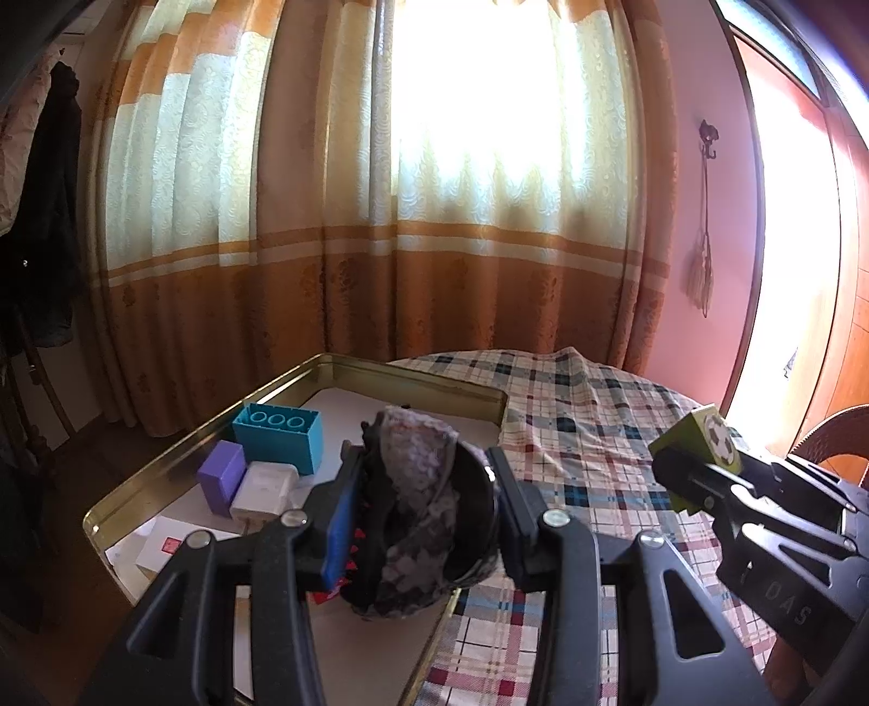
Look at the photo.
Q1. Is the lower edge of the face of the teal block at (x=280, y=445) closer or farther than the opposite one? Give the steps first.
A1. Normal (right, down, forward): (0.01, 0.29, -0.96)
Result: farther

